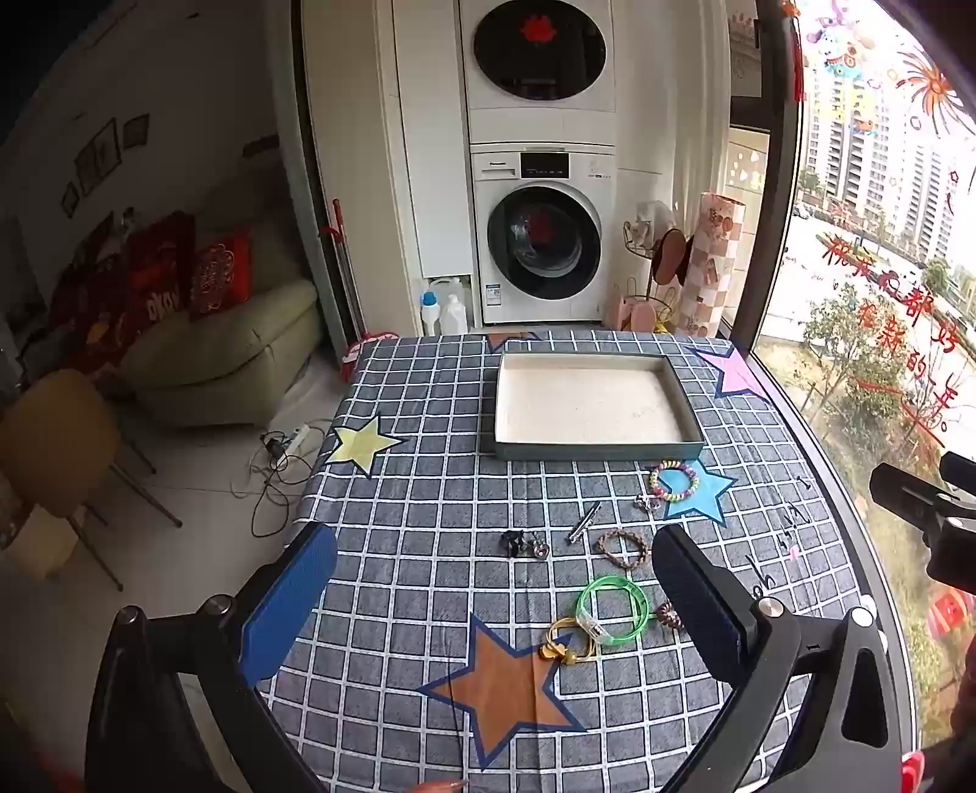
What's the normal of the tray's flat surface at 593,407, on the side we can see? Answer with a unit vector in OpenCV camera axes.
x=-0.07, y=-0.76, z=-0.64
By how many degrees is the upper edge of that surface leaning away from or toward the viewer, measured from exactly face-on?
away by 48°
